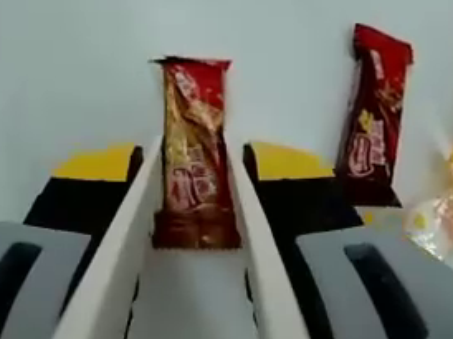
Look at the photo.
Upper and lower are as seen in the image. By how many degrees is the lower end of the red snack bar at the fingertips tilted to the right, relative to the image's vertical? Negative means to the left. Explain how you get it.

Ends: lower [197, 249]; upper [191, 58]
Result: 2

